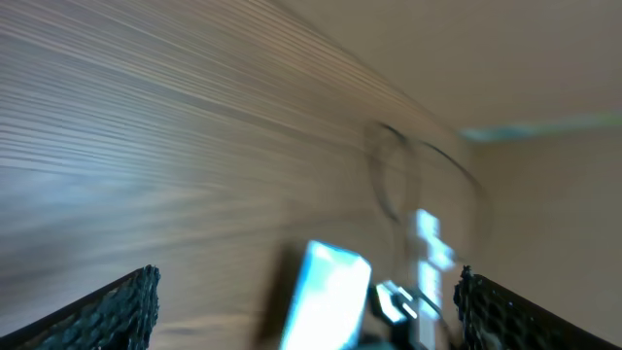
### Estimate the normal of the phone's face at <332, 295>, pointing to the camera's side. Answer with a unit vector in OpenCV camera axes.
(0.47, -0.26, -0.84)

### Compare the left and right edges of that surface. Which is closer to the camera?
left

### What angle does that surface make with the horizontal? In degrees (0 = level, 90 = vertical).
22 deg

